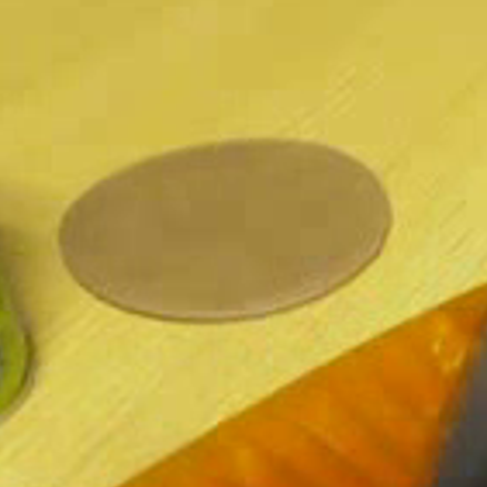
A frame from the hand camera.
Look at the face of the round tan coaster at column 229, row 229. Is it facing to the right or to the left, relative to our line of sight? To the left
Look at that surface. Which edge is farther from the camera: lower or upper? The upper edge
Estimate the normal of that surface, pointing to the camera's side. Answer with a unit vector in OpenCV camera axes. x=-0.17, y=-0.78, z=-0.60
